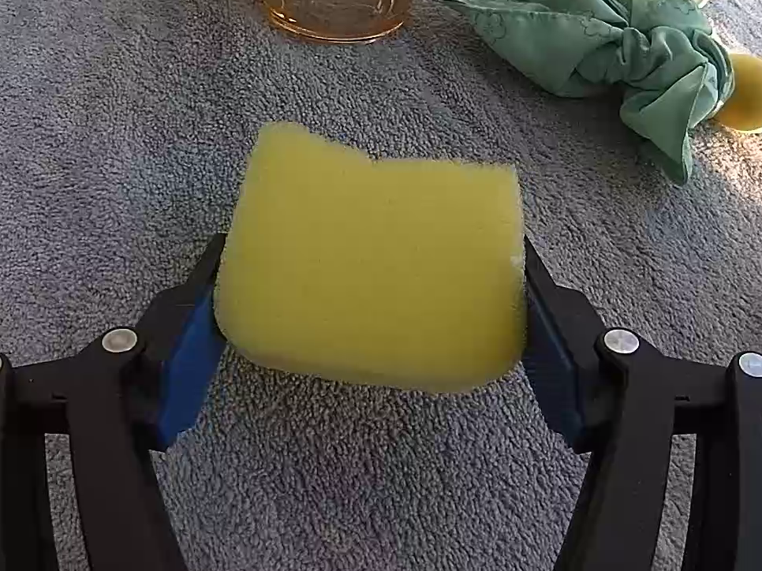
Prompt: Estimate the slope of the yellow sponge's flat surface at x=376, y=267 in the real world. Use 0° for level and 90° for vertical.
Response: 2 deg.

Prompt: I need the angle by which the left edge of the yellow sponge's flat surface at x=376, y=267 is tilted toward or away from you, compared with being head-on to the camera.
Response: 6 deg toward.

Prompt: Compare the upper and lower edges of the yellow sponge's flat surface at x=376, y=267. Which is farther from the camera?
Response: Upper.

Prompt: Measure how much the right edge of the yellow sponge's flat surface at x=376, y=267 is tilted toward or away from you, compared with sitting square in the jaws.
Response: 4 deg away.

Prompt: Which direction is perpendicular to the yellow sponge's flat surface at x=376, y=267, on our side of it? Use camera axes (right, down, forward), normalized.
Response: (0.11, -0.30, -0.95)

